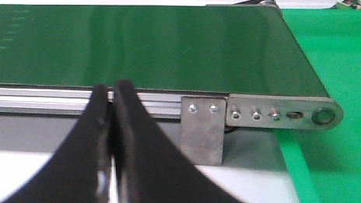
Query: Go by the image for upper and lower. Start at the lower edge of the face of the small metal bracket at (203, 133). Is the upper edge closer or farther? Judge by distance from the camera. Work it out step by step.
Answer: Normal (right, down, forward): [0.04, 0.65, -0.76]
Result: closer
